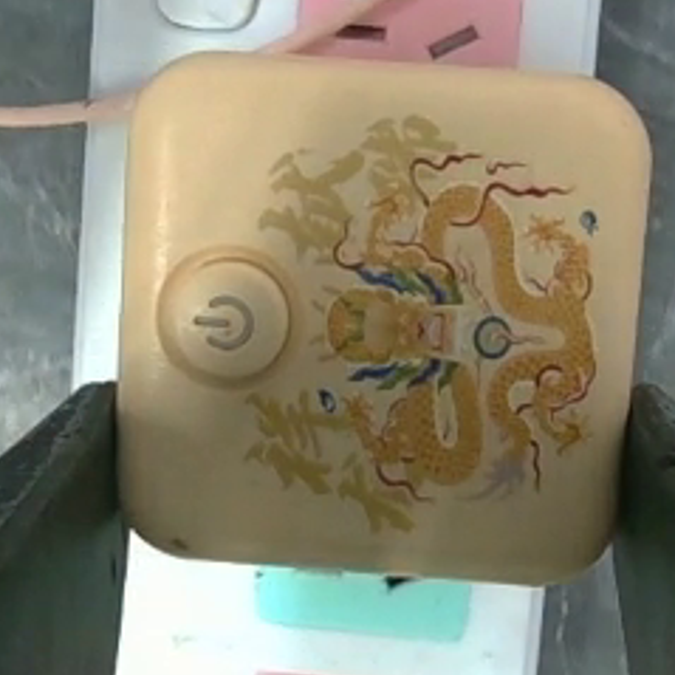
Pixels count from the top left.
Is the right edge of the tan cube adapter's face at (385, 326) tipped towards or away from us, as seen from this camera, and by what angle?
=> towards us by 1 deg
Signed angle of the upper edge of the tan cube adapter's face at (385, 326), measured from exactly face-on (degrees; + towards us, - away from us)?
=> 6
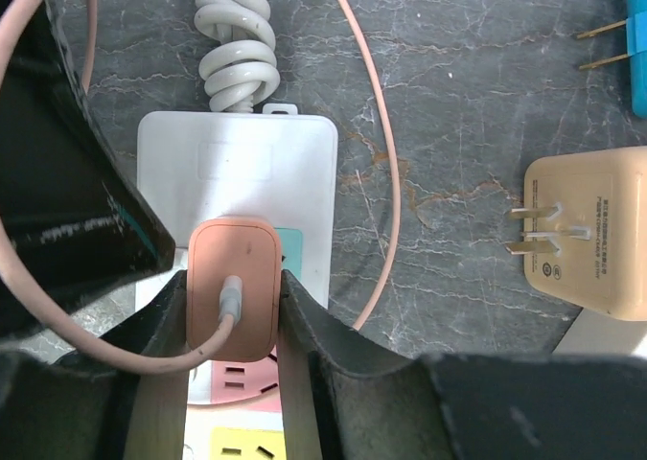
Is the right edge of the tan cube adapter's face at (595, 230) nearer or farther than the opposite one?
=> nearer
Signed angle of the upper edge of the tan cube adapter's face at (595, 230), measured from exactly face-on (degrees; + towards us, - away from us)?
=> 3
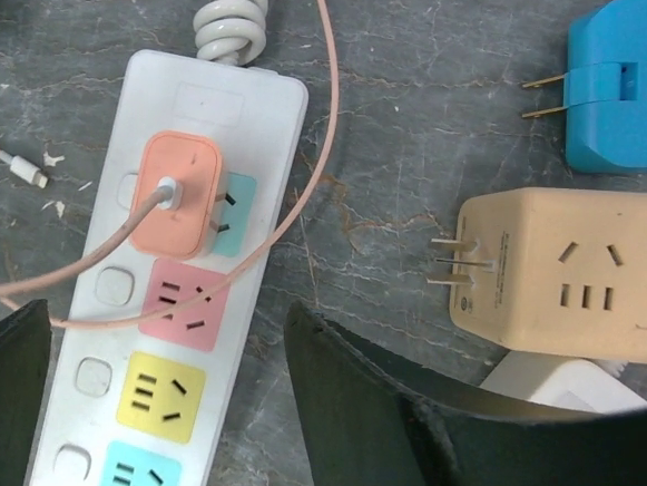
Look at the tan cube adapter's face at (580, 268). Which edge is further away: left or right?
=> the right edge
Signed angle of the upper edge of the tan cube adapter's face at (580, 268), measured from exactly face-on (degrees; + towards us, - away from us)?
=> 3
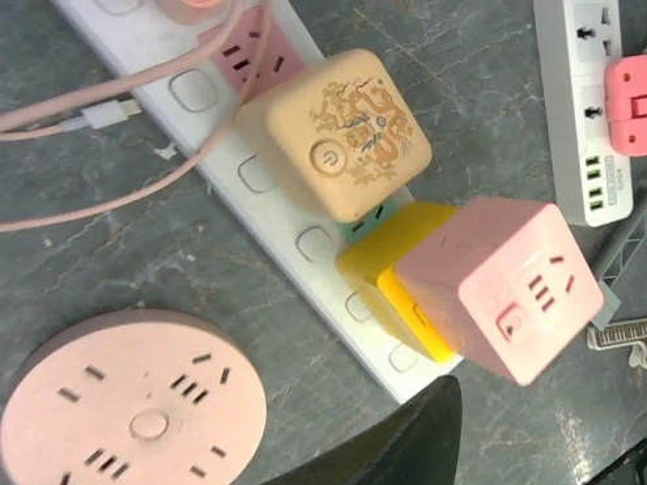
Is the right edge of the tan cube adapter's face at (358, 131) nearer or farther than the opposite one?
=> farther
